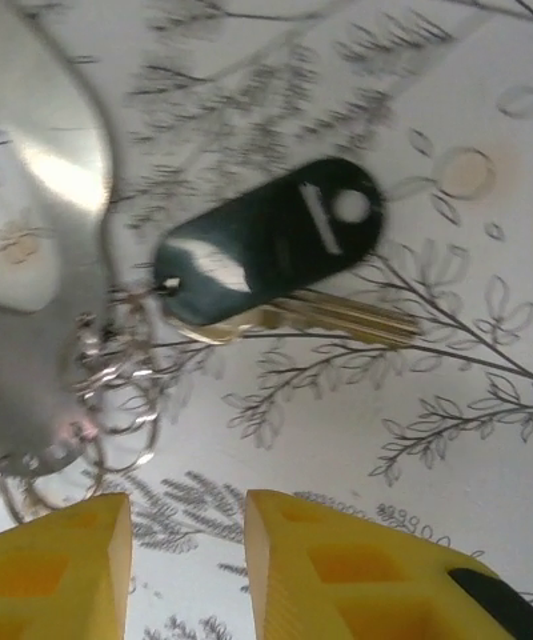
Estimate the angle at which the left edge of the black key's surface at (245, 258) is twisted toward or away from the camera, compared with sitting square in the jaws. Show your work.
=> Normal (right, down, forward): (-0.19, 0.26, -0.95)
Line between the fingertips: (0.99, -0.02, 0.16)
Result: away by 20°
